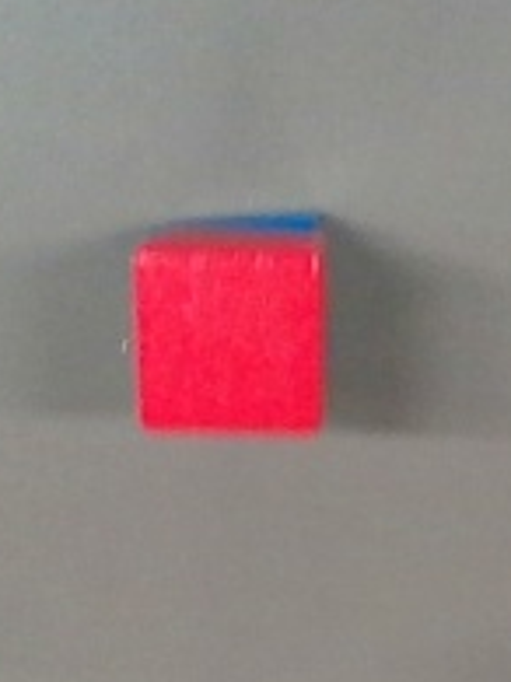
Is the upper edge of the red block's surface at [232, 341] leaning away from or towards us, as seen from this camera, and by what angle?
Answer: 12° towards
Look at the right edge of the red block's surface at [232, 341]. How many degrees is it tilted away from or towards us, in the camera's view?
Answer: 6° towards
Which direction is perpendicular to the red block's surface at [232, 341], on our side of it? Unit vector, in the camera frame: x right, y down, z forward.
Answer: x=-0.08, y=0.21, z=-0.97
